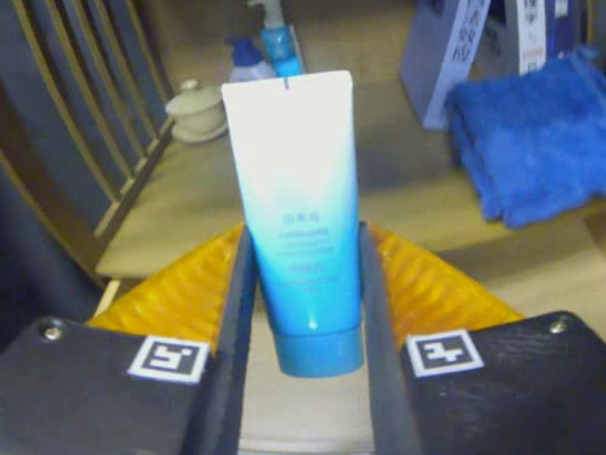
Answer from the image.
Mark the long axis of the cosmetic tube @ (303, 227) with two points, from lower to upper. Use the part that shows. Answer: (323, 377) and (286, 75)
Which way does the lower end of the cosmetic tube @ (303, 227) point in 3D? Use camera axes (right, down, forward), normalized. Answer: [0.09, 0.92, 0.38]
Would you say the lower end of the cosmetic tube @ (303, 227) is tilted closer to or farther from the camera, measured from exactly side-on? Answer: farther from the camera
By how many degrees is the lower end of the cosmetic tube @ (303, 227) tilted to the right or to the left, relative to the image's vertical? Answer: 7° to the right
